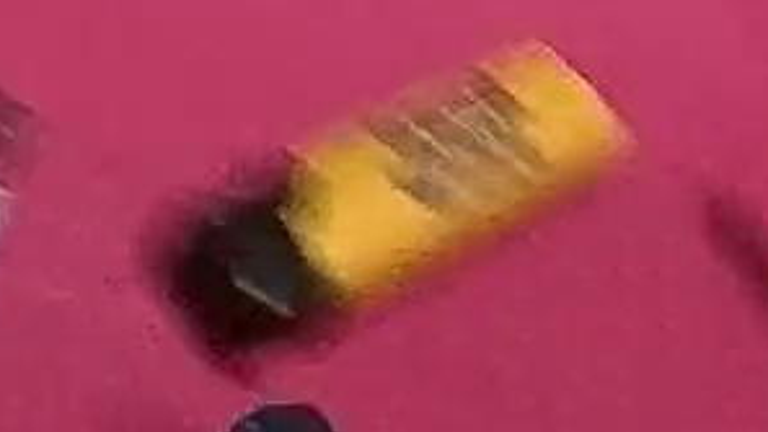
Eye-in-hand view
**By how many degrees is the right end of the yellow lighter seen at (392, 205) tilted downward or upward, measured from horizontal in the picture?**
up by 29 degrees

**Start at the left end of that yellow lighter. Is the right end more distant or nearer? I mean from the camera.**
more distant

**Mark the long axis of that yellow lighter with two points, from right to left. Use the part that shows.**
(602, 82) and (176, 321)

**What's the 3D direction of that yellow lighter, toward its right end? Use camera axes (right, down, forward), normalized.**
[0.72, -0.38, 0.58]

